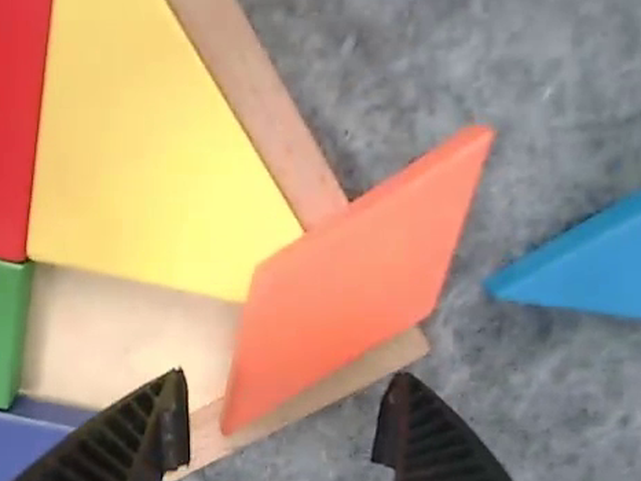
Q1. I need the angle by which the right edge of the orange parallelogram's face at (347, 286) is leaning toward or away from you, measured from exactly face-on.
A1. Away by 12°.

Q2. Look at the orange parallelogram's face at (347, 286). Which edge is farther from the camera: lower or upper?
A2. Lower.

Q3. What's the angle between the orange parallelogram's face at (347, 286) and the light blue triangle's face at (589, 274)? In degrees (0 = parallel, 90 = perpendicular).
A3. 2°.

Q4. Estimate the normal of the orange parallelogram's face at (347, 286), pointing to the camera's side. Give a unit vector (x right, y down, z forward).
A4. x=0.15, y=0.33, z=-0.93

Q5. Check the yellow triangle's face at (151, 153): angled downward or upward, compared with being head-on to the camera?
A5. Down.

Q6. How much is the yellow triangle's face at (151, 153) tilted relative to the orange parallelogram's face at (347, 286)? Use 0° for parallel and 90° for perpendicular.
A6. 2°.

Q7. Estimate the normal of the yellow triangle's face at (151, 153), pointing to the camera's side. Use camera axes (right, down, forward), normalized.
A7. x=0.12, y=0.32, z=-0.94

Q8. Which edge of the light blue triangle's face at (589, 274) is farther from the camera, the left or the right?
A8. Right.

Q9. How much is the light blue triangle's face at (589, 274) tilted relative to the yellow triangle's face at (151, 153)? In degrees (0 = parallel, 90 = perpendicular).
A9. 0°.

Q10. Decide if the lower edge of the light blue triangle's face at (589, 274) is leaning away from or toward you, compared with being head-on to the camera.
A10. Away.

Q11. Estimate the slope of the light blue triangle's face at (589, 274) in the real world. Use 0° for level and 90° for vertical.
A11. 1°.

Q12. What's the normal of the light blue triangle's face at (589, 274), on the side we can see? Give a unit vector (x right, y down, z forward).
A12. x=0.12, y=0.32, z=-0.94

